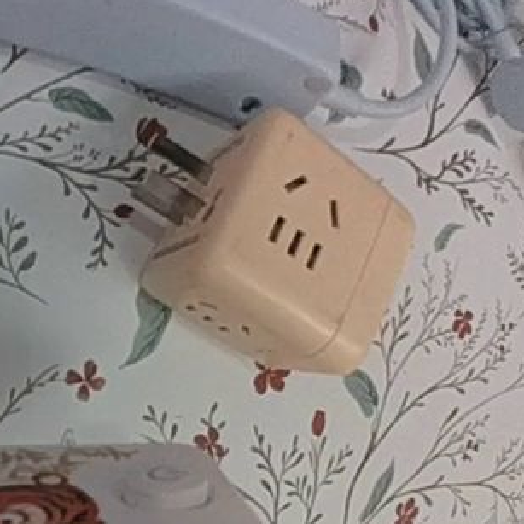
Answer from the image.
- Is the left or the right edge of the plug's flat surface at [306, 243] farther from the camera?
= Right.
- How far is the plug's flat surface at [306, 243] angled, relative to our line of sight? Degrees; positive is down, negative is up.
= -10
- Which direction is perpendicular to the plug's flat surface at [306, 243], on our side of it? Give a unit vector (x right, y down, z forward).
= [0.47, -0.12, -0.88]
